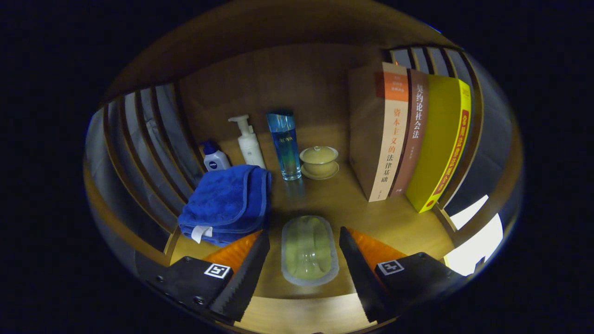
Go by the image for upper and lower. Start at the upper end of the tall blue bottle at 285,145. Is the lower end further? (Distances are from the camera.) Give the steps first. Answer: Ends: lower 292,180; upper 279,110
Axis, upper to lower (right, down, forward): x=0.11, y=0.82, z=0.57
Result: yes
